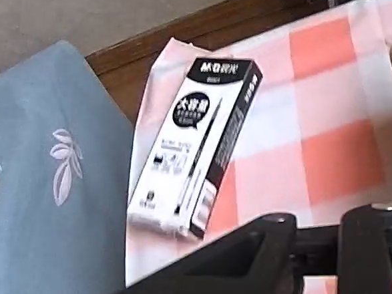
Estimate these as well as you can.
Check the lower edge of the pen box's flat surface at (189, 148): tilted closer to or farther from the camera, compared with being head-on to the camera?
closer
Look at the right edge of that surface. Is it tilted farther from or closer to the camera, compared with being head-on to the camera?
closer
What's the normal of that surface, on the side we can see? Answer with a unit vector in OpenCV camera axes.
x=-0.48, y=-0.53, z=-0.70
